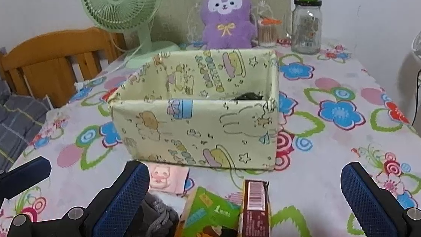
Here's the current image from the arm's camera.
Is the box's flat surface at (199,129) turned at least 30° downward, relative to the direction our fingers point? Nope.
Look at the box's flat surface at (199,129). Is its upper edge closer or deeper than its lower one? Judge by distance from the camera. Closer.
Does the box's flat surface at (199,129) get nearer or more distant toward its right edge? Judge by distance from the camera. Nearer.
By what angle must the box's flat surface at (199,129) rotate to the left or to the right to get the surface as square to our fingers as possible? Turn it to the right by 4°.
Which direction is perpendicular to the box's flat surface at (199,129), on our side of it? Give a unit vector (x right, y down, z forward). x=-0.19, y=0.62, z=-0.76
